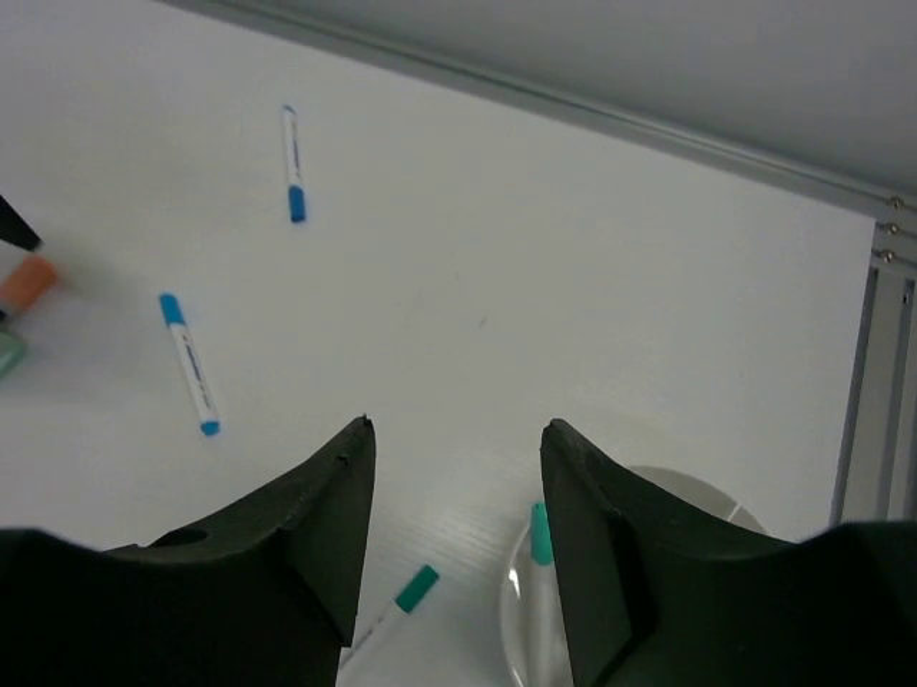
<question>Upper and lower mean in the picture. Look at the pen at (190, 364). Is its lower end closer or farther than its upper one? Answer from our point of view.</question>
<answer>Closer</answer>
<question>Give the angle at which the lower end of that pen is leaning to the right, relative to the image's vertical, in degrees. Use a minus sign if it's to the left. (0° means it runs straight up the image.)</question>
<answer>19</answer>
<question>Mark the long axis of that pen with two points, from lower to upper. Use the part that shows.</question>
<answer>(215, 434) and (166, 293)</answer>
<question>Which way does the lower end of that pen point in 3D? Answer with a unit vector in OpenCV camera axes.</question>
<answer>x=0.45, y=0.81, z=-0.36</answer>
